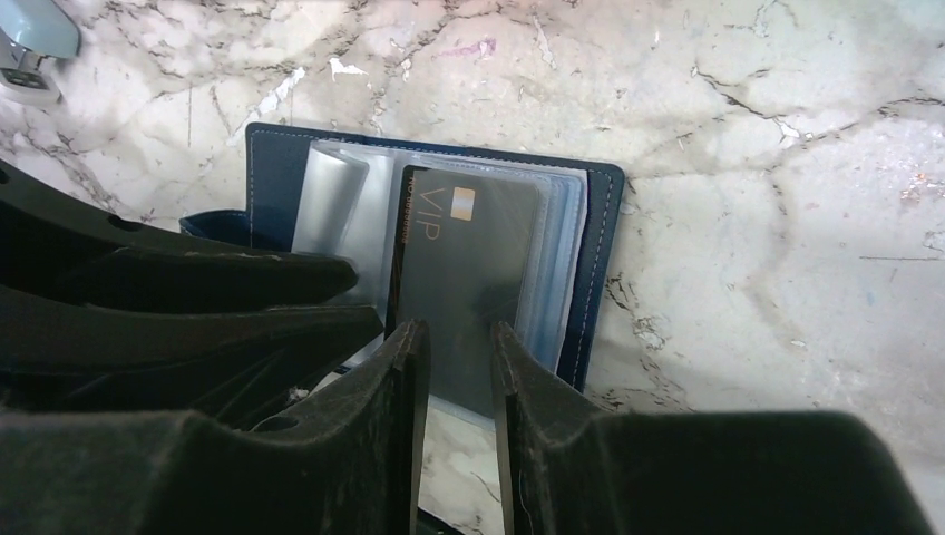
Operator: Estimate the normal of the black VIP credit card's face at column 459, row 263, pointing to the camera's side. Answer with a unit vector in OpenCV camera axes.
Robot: (-0.43, 0.11, -0.90)
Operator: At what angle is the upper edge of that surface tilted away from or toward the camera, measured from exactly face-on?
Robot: toward the camera by 7 degrees
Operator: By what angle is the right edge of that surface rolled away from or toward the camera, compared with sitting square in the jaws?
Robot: toward the camera by 24 degrees
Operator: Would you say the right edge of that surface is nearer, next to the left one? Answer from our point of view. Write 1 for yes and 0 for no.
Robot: 1
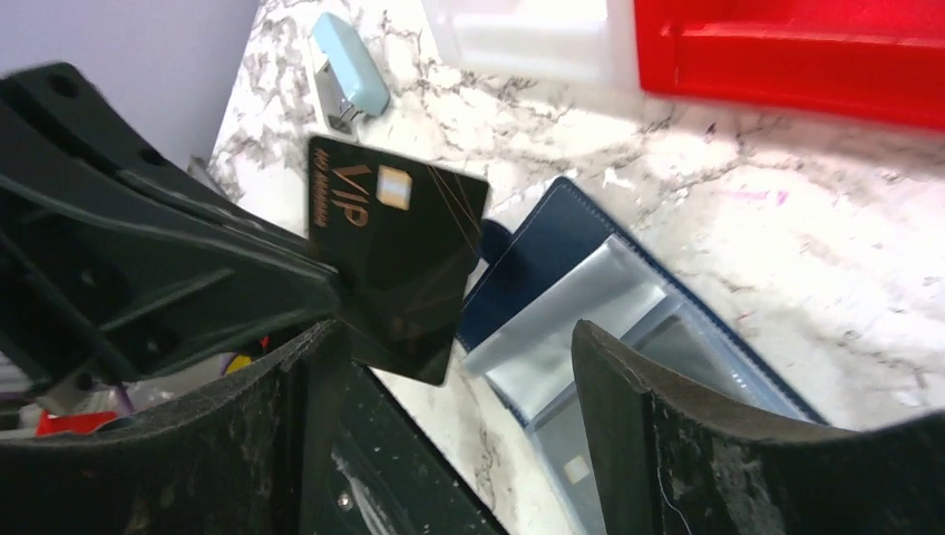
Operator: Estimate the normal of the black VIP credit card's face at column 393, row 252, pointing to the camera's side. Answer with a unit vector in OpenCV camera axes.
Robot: (-0.17, 0.50, -0.85)
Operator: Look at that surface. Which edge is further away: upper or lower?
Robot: the lower edge
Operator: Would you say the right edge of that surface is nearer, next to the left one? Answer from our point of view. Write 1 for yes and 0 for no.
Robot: 1
